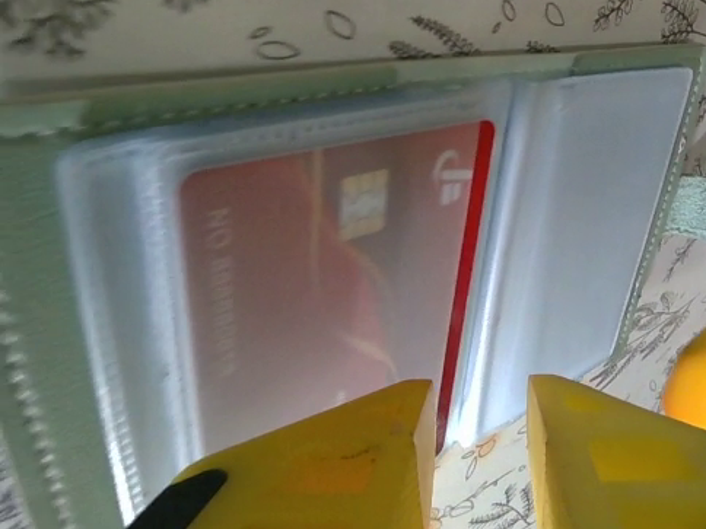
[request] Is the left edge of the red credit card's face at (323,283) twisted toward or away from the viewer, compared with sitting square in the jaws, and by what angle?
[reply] Toward by 41 degrees.
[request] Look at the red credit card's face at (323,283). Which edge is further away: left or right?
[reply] Right.
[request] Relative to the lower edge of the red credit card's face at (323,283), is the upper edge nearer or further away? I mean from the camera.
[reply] Nearer.
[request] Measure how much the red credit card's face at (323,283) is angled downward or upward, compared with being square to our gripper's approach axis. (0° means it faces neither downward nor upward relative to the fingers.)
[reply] Down by 7 degrees.
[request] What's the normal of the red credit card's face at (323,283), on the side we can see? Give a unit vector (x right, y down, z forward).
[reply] [0.52, 0.47, -0.71]
